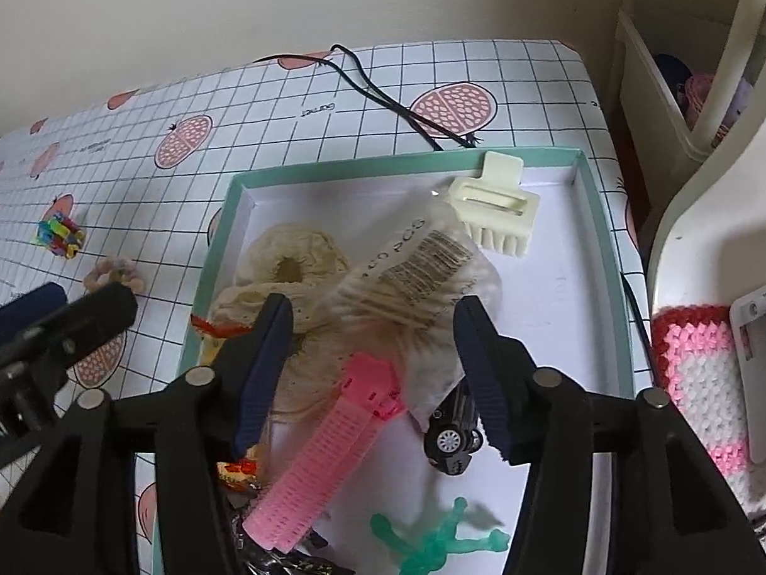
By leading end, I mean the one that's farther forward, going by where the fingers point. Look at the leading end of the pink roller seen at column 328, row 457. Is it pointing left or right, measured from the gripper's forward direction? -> Right
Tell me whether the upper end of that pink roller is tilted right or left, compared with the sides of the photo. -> Right
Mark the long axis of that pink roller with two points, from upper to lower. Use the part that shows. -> column 393, row 363 and column 258, row 545
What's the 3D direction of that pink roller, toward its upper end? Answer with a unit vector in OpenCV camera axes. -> [0.53, -0.80, 0.30]
